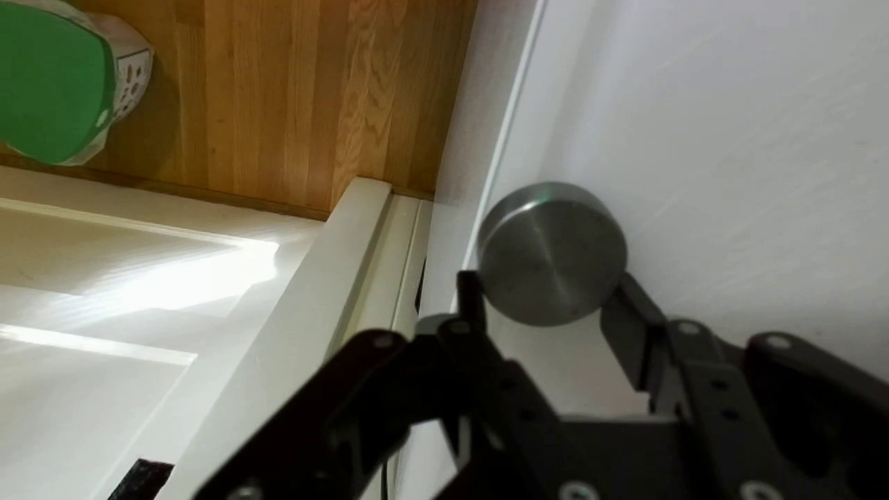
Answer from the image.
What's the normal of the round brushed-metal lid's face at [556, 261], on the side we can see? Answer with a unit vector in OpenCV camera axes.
x=-0.04, y=0.39, z=-0.92
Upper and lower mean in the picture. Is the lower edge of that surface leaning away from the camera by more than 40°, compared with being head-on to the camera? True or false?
false
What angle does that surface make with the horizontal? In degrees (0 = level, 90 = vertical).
3°
